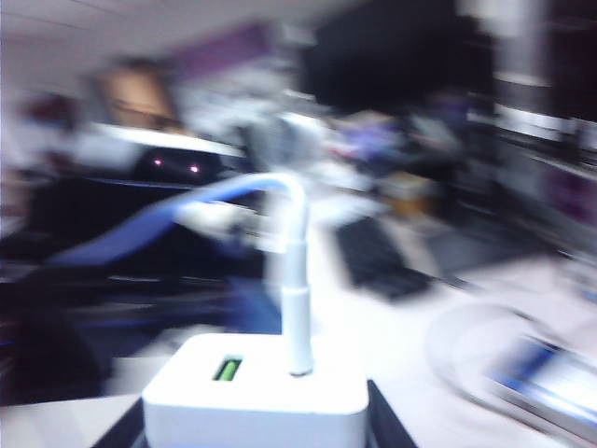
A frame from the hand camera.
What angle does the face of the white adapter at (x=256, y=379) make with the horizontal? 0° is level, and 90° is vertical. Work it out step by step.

Normal (right, down, forward): (-0.01, -0.96, -0.28)
Up: (-0.30, -0.89, -0.33)
Result: 17 degrees

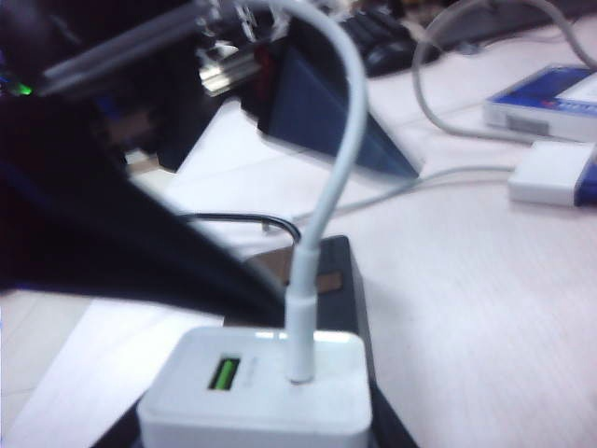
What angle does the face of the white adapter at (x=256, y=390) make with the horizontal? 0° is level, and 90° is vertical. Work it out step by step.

Normal (right, down, forward): (-0.02, -0.92, -0.39)
Up: (-0.30, -0.81, -0.51)
Result: 19 degrees

